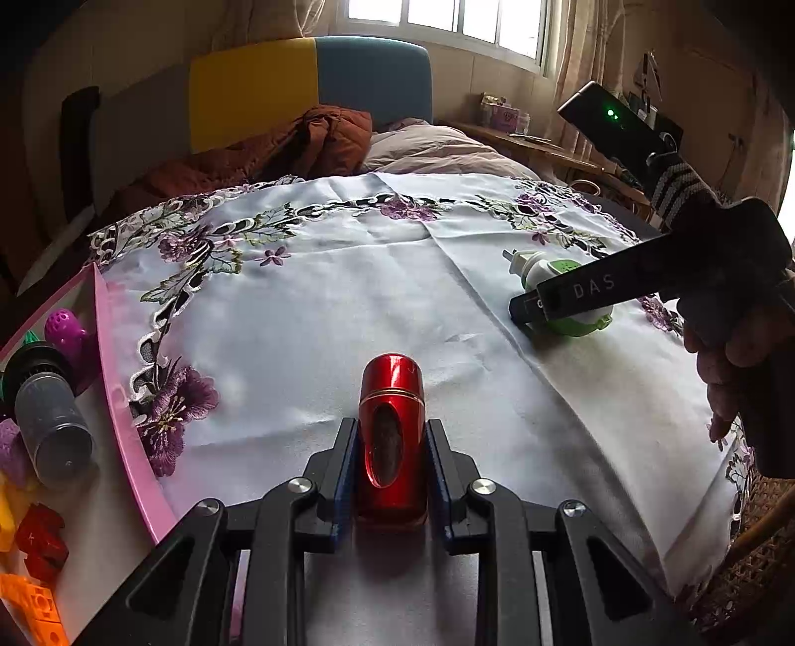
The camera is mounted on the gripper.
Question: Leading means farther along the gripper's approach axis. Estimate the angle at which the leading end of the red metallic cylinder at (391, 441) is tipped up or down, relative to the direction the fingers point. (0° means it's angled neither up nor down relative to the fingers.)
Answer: up by 33 deg

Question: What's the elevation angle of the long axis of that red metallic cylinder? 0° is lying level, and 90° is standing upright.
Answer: 2 deg

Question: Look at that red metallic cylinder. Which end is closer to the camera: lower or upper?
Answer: lower

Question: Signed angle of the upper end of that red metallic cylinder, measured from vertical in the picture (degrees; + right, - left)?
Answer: 0

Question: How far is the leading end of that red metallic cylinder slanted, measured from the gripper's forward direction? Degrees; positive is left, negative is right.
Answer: -1

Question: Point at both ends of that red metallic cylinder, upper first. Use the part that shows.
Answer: (391, 353) and (391, 528)

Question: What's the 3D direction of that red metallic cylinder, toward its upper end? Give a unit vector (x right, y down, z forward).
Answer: x=-0.01, y=-0.70, z=0.72

